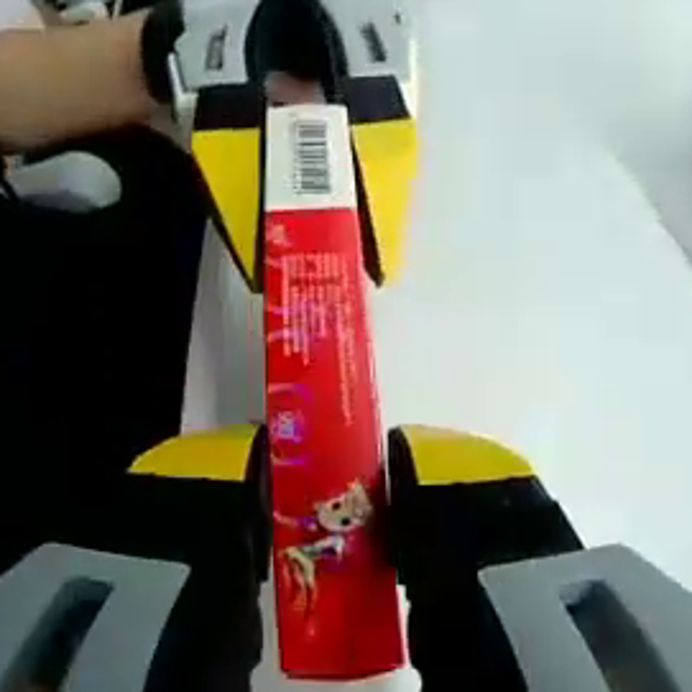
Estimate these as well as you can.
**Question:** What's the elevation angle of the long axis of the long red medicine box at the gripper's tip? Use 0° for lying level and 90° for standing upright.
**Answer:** 10°

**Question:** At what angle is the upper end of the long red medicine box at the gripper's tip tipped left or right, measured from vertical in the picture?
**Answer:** Left by 3°

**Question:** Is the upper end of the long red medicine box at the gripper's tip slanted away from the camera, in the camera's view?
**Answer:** Yes

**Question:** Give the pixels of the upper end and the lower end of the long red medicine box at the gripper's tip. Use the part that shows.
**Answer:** (308, 107) and (340, 679)

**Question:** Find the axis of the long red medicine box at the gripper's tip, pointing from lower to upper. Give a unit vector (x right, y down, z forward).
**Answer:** x=-0.07, y=-0.92, z=0.39

